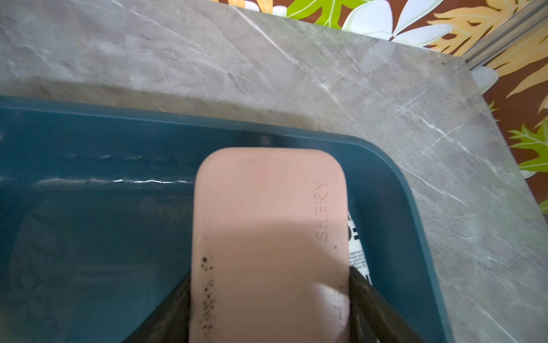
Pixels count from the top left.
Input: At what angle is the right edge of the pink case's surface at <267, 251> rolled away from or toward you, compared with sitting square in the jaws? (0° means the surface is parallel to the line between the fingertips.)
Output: Away from me by 7°
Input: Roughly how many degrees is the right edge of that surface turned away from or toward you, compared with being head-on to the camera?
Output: Away from me by 5°
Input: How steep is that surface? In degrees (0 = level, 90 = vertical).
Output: 14°
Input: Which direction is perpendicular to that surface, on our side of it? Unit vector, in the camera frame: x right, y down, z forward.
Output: [0.12, -0.14, -0.98]
